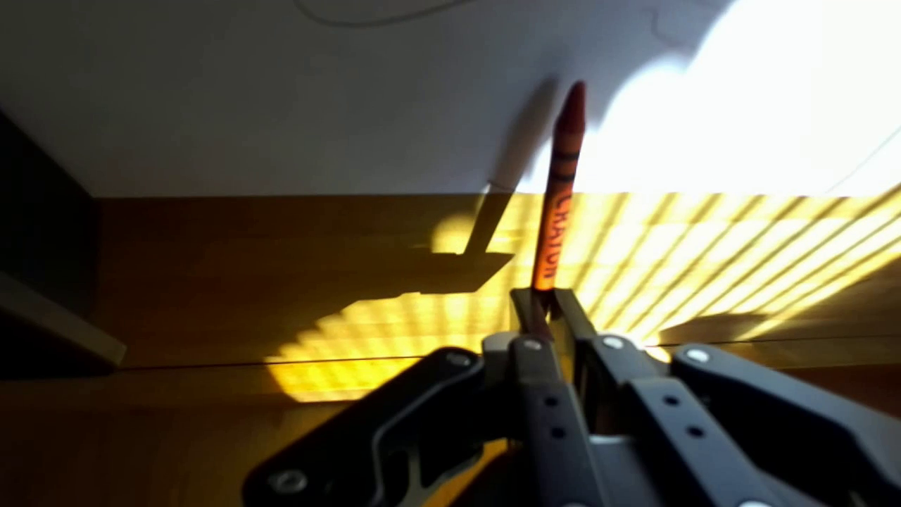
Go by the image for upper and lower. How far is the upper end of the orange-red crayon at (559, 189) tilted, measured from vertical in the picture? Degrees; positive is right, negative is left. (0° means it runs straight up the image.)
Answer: 9
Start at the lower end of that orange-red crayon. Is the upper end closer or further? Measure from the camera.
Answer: closer
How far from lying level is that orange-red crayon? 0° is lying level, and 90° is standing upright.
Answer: 20 degrees
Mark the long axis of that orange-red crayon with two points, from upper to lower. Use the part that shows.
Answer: (577, 80) and (543, 290)
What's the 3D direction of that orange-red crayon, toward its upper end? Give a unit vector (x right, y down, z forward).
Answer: x=-0.02, y=-0.72, z=-0.69
